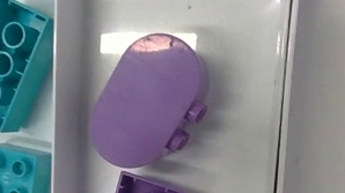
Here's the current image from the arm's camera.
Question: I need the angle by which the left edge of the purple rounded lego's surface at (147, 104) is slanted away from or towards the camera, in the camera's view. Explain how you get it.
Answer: Normal (right, down, forward): x=-0.16, y=-0.03, z=-0.99
Result: 13 degrees away

